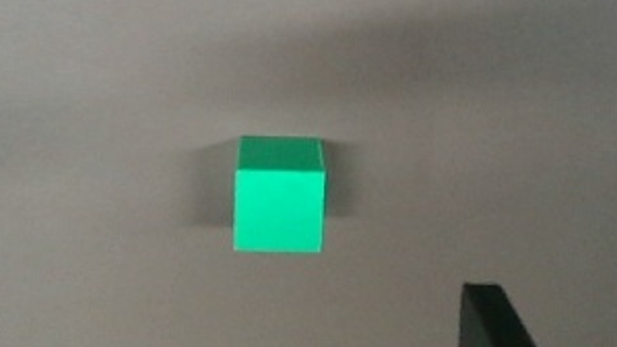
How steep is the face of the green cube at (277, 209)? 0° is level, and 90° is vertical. 9 deg.
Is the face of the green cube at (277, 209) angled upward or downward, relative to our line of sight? Downward.
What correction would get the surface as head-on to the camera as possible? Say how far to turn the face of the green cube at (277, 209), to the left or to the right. Turn it 7 deg to the right.
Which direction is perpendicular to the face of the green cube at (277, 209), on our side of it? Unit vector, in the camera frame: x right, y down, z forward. (-0.08, 0.31, -0.95)
